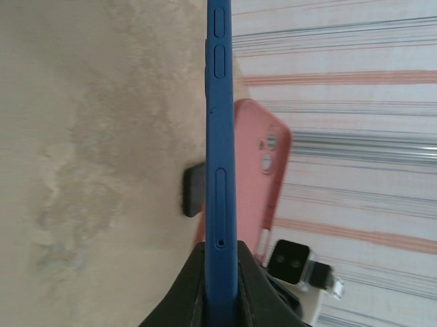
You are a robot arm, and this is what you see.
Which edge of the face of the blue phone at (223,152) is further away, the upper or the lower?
the upper edge
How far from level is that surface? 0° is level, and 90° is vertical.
68 deg
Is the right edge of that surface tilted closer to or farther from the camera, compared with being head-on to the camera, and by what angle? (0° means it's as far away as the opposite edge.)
4 deg farther from the camera
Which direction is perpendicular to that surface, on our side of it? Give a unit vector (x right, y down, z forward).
[0.05, -0.23, -0.97]
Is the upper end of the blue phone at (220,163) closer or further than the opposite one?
further
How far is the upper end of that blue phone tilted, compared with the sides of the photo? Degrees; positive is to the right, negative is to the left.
0
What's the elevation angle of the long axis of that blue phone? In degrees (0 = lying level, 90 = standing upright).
10 deg
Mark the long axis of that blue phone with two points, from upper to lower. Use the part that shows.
(220,0) and (221,326)
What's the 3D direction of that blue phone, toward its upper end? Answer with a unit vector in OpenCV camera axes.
[0.00, -0.97, 0.24]
